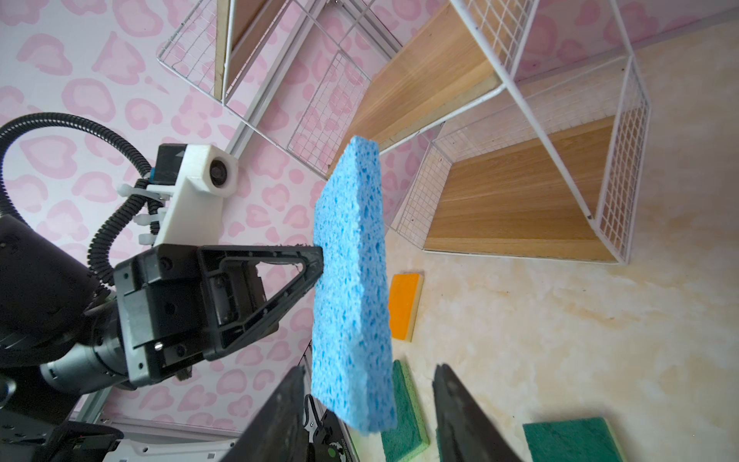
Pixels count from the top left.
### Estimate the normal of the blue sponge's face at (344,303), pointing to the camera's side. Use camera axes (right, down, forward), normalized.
x=-0.90, y=-0.11, z=-0.42

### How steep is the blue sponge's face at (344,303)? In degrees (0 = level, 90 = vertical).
21 degrees

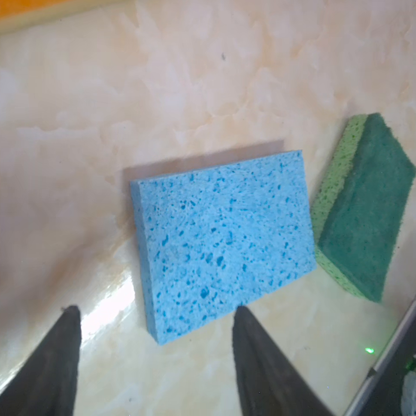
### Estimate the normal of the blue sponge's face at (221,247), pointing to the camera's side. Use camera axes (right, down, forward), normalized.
x=0.59, y=0.06, z=-0.81

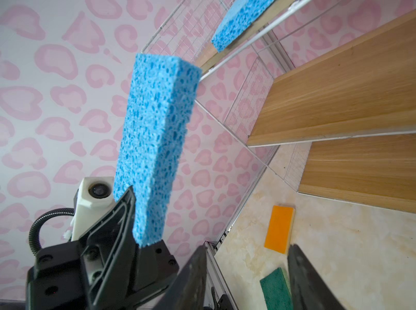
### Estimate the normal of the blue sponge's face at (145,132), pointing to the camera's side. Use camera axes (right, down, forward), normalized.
x=-0.80, y=-0.05, z=-0.60

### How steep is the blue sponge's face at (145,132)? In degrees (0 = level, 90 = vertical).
29 degrees

